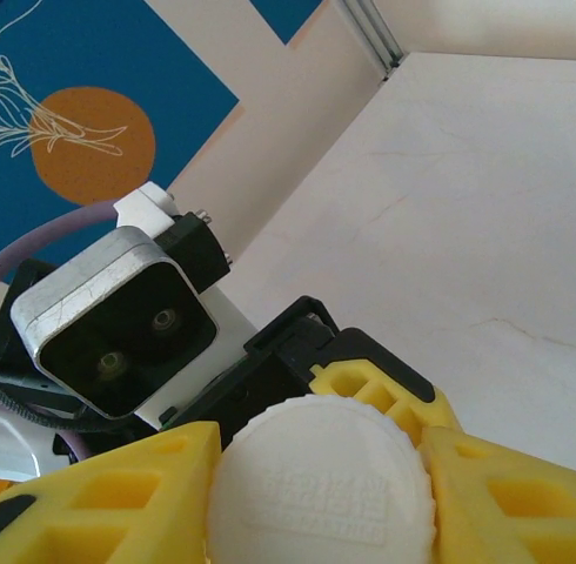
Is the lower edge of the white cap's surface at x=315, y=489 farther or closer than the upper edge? closer
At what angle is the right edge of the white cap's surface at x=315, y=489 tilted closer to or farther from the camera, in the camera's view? closer by 7 degrees
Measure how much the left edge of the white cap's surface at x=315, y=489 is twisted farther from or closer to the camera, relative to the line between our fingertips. farther by 7 degrees
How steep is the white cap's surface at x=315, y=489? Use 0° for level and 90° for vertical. 29 degrees
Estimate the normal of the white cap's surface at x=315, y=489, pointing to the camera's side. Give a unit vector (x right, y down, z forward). x=-0.17, y=-0.54, z=-0.83
